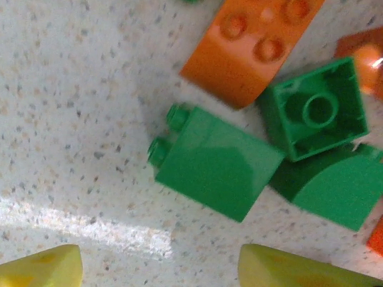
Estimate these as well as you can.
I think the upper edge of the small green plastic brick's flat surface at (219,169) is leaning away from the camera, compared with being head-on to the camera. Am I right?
no
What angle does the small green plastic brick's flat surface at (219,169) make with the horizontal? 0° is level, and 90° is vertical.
2 deg
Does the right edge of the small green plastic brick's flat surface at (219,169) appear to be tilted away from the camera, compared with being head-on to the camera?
yes
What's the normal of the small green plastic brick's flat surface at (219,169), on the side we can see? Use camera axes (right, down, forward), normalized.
(0.11, 0.20, -0.97)
